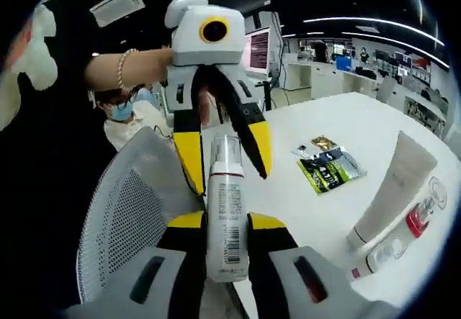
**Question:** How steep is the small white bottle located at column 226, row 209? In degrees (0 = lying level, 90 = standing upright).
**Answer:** 17 degrees

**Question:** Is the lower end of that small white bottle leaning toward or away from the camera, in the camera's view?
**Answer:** Toward

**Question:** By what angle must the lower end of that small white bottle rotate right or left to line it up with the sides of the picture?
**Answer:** Turn it 2 degrees left

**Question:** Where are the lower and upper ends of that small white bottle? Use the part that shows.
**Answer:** column 229, row 282 and column 224, row 135

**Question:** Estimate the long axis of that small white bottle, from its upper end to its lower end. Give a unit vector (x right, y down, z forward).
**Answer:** (0.05, 0.82, -0.57)

